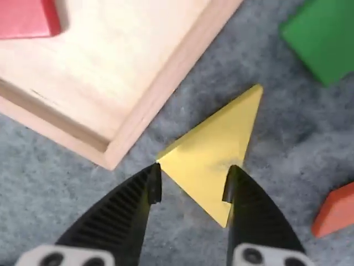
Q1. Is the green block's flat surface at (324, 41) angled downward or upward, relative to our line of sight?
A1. Downward

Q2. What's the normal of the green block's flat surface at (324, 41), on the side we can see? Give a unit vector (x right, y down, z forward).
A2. x=-0.10, y=0.52, z=-0.85

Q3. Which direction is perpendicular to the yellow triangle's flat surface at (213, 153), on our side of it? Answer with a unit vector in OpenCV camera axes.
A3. x=-0.04, y=0.53, z=-0.85

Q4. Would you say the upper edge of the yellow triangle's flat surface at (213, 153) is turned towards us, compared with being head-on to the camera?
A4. Yes

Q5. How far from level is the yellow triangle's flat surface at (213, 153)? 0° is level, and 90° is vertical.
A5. 0 degrees

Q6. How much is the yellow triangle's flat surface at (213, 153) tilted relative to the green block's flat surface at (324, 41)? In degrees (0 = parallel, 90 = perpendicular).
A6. 4 degrees

